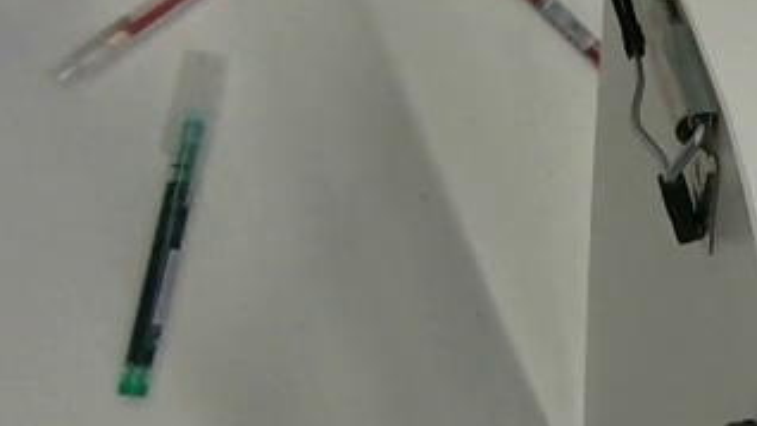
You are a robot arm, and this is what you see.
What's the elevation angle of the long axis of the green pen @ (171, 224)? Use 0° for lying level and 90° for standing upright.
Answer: 2°
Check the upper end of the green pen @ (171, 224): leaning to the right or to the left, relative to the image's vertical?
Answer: right
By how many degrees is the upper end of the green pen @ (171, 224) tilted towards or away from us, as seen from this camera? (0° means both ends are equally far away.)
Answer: away by 11°
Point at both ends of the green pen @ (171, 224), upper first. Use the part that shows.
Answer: (209, 53) and (133, 398)
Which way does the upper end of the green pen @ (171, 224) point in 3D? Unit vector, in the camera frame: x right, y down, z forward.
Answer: (0.17, -0.96, 0.23)
